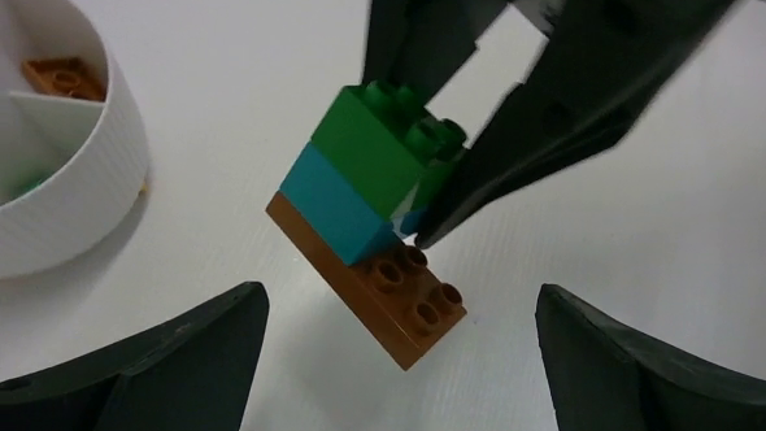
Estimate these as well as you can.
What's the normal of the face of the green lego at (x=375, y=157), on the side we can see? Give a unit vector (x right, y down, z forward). (-0.49, 0.22, -0.84)
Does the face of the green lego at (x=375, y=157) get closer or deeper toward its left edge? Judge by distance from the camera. Deeper.
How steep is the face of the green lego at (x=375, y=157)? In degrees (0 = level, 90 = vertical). 52 degrees.
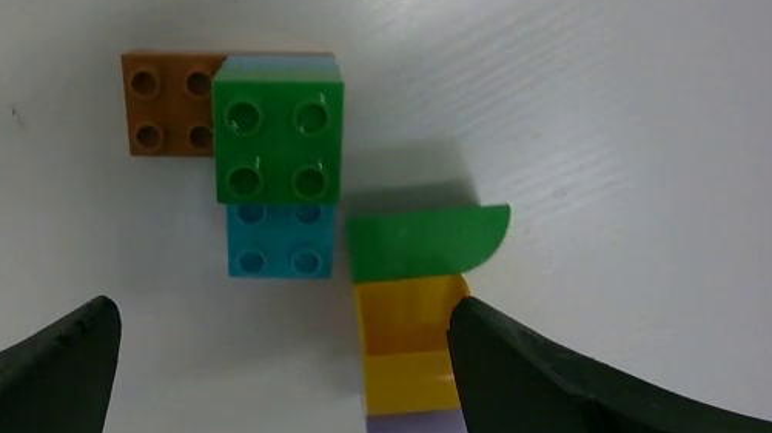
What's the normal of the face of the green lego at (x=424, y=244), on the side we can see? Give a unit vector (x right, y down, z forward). (-0.03, 0.02, -1.00)
